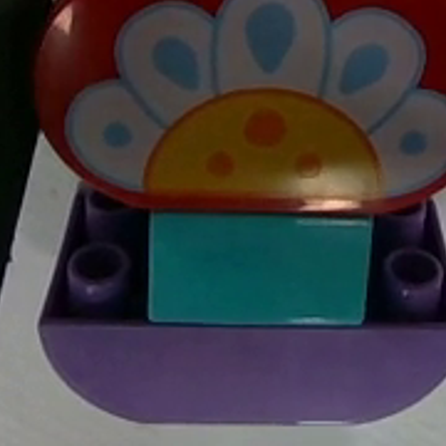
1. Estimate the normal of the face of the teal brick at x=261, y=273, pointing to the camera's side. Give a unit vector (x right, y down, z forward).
(-0.03, 0.60, -0.80)
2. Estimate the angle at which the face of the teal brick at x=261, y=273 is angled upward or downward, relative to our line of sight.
40 deg down
